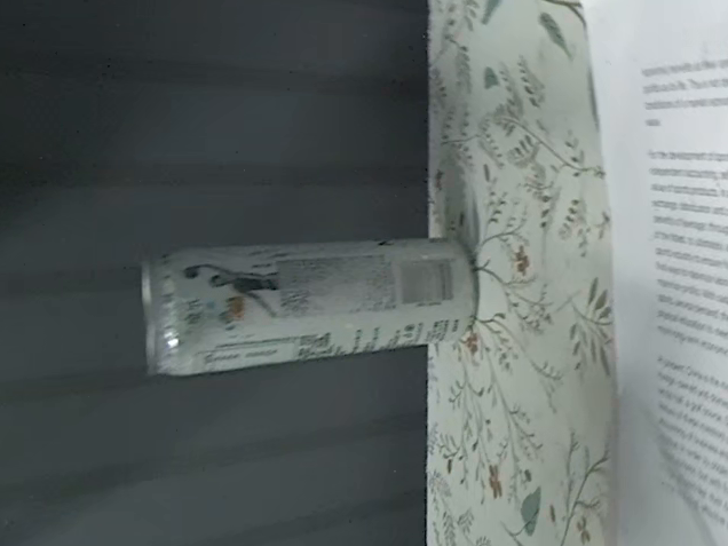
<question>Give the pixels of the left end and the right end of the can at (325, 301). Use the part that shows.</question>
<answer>(144, 318) and (475, 286)</answer>
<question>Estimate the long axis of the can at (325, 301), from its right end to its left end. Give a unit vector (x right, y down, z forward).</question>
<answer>(-0.98, 0.06, -0.20)</answer>
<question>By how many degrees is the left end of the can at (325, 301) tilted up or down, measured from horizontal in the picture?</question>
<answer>down by 5°</answer>
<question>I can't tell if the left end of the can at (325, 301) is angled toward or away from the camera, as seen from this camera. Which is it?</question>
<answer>toward</answer>
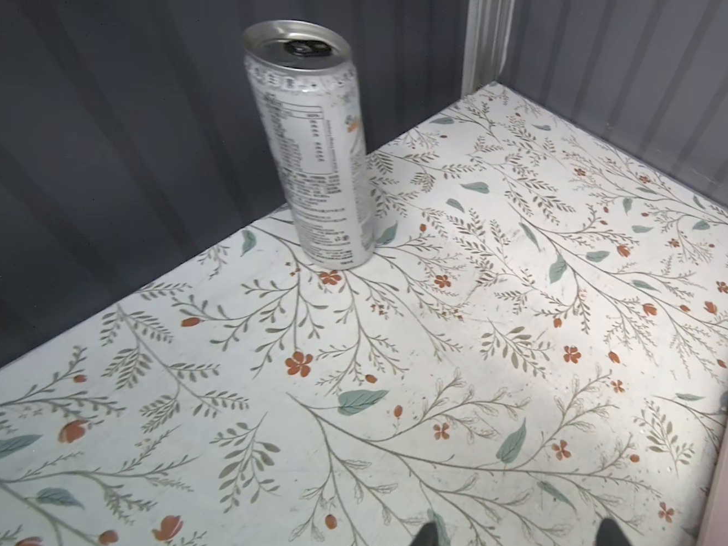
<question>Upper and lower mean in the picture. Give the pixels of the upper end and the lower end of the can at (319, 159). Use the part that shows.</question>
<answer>(287, 19) and (344, 268)</answer>
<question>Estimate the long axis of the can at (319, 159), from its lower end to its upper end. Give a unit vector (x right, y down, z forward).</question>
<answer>(-0.10, -0.68, -0.72)</answer>
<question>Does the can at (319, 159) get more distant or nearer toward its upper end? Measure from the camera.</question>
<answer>nearer</answer>
